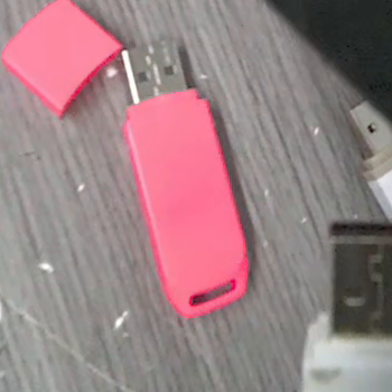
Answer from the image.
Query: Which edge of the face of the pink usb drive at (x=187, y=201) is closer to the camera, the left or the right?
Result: left
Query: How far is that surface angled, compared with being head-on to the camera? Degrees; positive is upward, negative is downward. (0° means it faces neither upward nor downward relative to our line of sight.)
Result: 4
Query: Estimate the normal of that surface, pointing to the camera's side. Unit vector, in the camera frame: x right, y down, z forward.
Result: x=0.17, y=-0.08, z=-0.98
